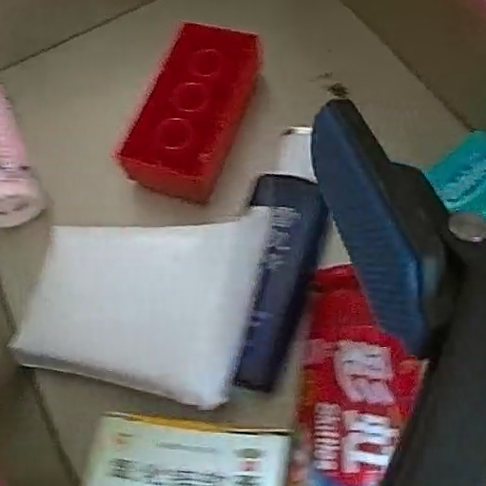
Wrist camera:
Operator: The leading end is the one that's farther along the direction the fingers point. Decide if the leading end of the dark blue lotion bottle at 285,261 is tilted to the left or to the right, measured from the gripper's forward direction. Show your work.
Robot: Ends: upper 304,128; lower 260,391
Axis, lower to upper (right, down, forward): x=0.16, y=-0.94, z=0.31
Fingers: x=-0.15, y=-0.68, z=0.72
Result: Right
